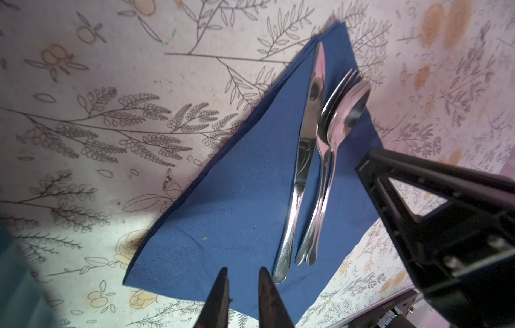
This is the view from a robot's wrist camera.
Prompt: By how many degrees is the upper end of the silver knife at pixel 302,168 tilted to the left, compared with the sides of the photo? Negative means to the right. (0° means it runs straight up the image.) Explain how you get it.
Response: Ends: upper 326,41; lower 279,284
Result: -11

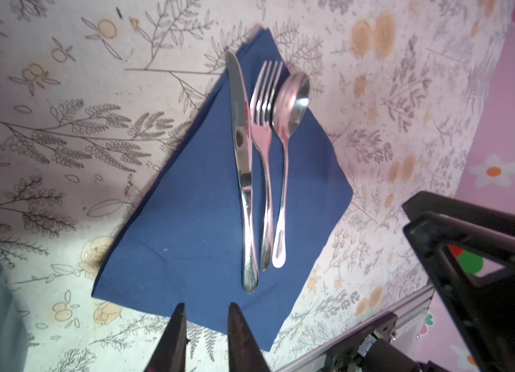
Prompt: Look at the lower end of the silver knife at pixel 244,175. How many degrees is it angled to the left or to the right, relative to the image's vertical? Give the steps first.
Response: Ends: lower 252,293; upper 236,49
Result: to the right by 4°

